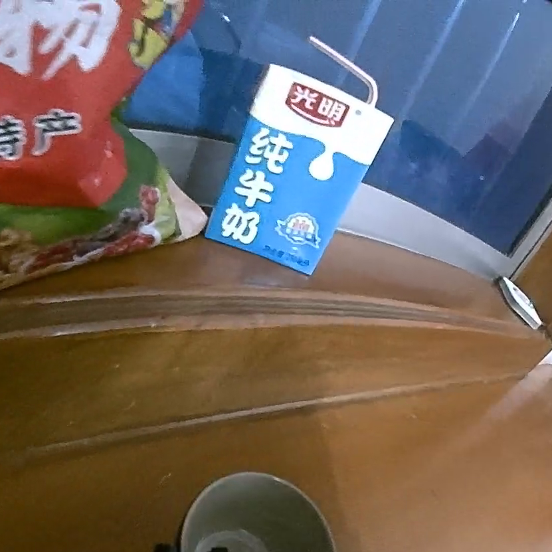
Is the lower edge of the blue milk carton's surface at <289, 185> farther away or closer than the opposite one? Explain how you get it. Normal (right, down, forward): x=0.02, y=0.48, z=-0.88
Result: Farther away
